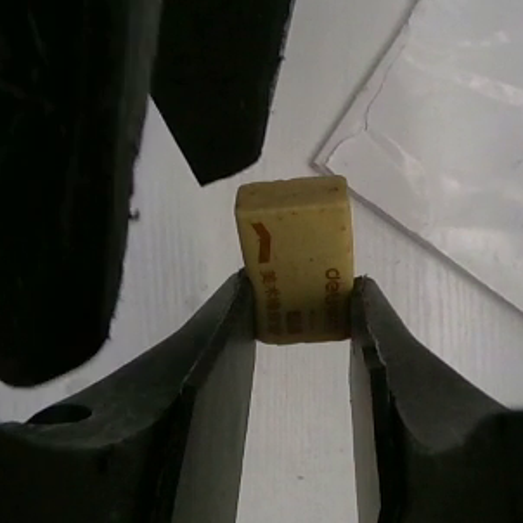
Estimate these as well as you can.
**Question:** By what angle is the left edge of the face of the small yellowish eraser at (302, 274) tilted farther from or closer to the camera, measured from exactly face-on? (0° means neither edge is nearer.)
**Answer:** 1 deg farther

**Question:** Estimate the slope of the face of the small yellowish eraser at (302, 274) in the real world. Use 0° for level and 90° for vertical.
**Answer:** 34 deg

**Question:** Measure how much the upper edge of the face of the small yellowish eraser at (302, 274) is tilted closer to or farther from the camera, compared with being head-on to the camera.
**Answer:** 36 deg closer

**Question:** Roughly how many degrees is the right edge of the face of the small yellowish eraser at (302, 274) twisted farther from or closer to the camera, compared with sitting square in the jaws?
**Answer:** 2 deg farther

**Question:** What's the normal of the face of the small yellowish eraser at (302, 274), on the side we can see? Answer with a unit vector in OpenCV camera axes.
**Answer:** [-0.06, 0.57, -0.82]

